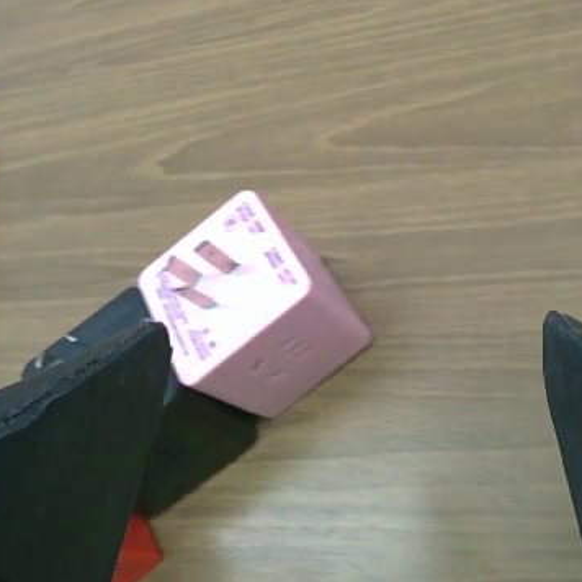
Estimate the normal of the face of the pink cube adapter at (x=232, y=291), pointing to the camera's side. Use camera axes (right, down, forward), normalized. x=-0.48, y=-0.37, z=-0.80
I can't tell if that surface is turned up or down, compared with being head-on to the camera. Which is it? up
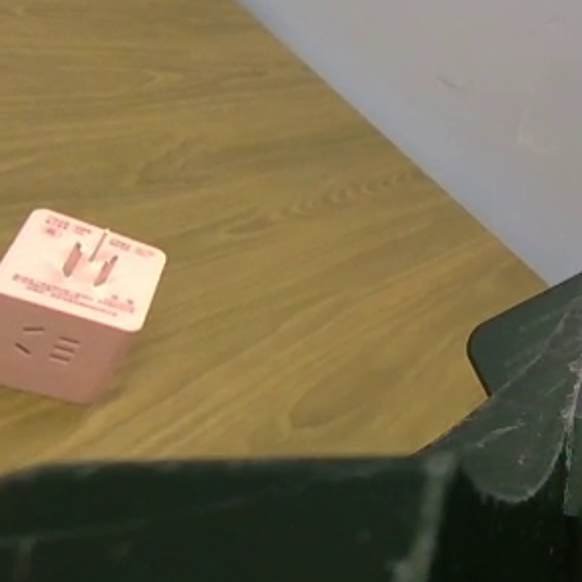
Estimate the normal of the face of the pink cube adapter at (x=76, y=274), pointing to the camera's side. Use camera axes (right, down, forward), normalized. x=0.42, y=-0.64, z=-0.64
